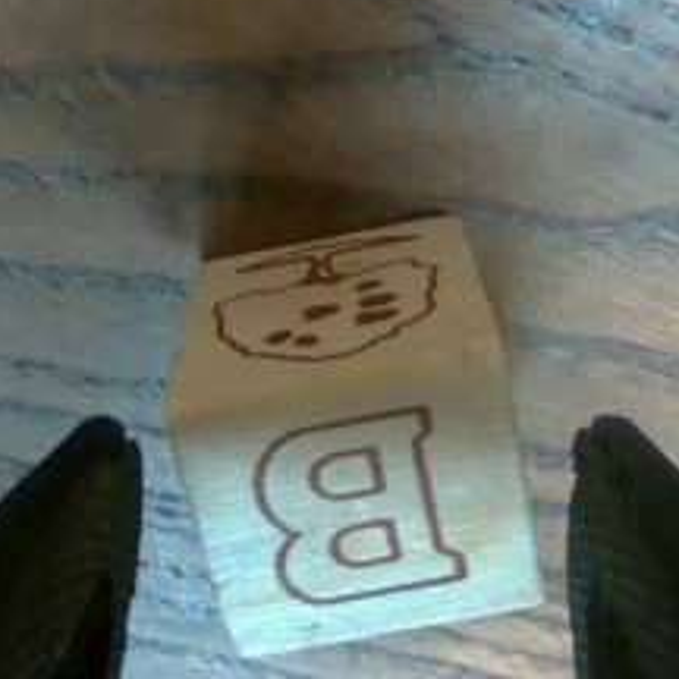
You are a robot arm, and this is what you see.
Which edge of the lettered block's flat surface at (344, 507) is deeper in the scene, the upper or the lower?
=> lower
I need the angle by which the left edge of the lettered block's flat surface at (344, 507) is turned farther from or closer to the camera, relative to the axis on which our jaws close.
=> closer by 1°
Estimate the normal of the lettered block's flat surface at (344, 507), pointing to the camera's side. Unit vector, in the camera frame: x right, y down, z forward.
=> x=0.02, y=0.45, z=-0.89
